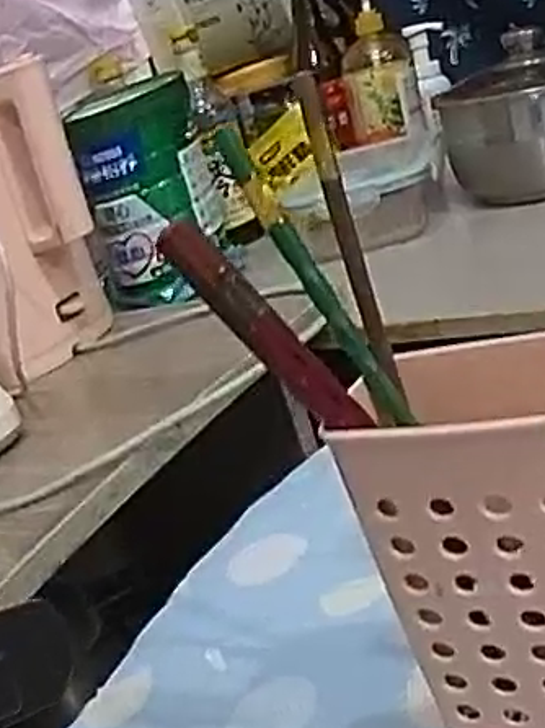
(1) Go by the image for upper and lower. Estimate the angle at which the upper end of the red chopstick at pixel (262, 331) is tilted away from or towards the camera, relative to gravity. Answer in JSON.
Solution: {"direction": "towards", "degrees": 2}
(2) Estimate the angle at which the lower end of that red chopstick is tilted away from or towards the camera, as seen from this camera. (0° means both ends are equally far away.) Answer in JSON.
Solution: {"direction": "away", "degrees": 16}
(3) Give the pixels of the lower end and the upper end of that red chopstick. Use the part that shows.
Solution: (360, 435) and (167, 225)
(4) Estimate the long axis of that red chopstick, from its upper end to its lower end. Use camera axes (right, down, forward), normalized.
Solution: (0.67, 0.68, 0.30)
